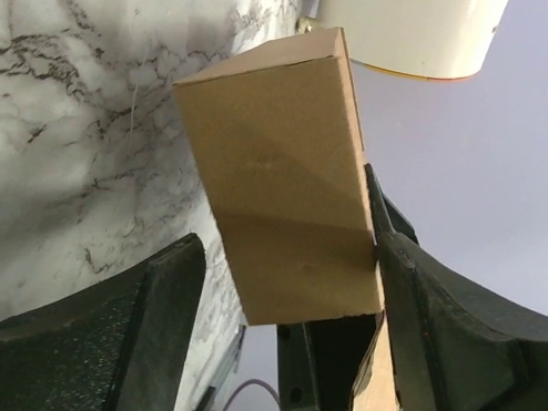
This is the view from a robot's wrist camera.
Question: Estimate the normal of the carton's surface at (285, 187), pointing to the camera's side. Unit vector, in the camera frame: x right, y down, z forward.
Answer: (-0.13, 0.43, -0.89)

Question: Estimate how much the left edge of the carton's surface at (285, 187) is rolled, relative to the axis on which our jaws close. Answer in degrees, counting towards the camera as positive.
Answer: -3

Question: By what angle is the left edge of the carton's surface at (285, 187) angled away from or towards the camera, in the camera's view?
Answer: 7° away.

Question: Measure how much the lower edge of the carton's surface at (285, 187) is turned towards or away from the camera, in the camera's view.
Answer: 23° away.

